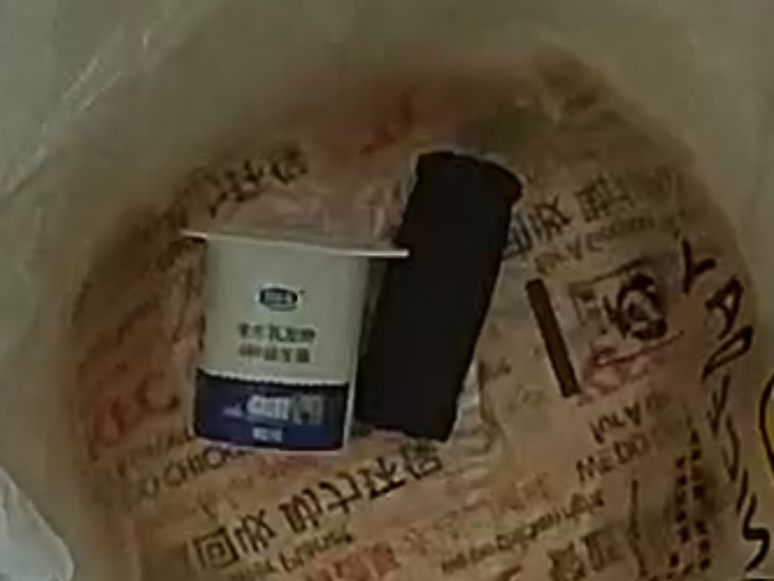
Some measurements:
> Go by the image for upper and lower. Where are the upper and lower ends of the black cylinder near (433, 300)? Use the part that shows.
(473, 153) and (392, 447)
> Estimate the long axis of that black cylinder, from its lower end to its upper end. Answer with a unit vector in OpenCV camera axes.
(0.27, -0.96, 0.05)
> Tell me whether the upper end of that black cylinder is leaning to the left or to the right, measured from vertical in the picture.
Right
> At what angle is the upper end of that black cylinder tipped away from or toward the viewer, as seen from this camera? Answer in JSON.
{"direction": "away", "degrees": 3}
